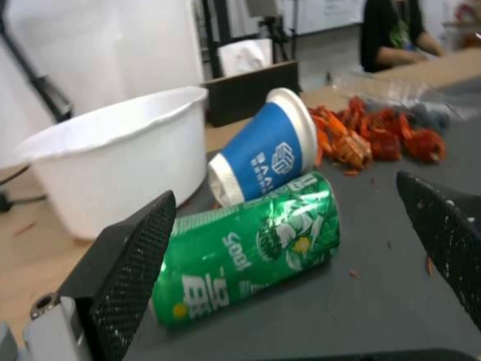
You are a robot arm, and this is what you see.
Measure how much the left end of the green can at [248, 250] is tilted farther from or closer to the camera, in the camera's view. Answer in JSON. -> {"direction": "closer", "degrees": 6}
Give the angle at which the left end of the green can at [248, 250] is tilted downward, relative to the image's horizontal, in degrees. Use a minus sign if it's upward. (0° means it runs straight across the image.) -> 23
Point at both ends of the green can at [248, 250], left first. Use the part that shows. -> [150, 291] and [338, 211]
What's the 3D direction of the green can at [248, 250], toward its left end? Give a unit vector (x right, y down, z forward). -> [-0.96, 0.27, -0.11]
